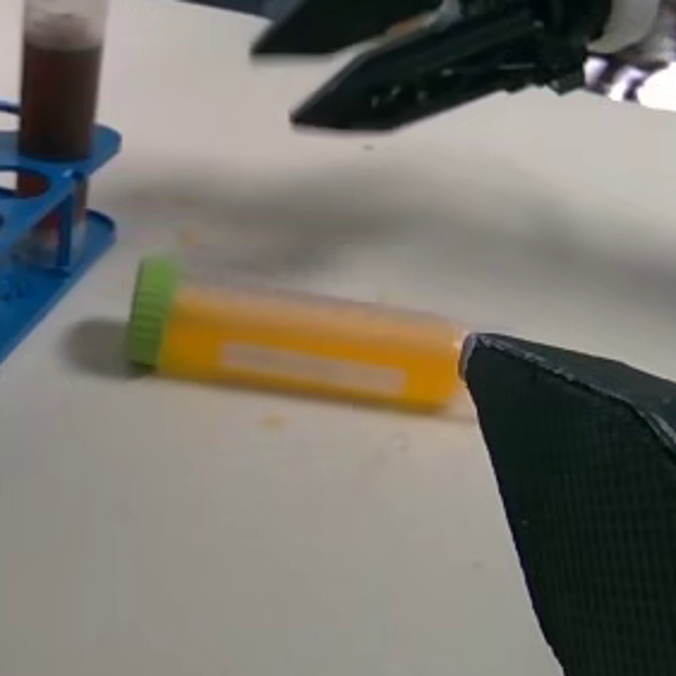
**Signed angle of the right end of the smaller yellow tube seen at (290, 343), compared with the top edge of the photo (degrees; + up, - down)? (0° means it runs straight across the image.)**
-8

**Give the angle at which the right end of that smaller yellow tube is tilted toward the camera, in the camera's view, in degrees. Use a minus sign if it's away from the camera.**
-7

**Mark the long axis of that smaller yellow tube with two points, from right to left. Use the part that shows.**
(465, 366) and (129, 322)

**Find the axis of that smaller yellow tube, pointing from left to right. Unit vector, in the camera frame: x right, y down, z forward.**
(0.98, 0.13, 0.17)

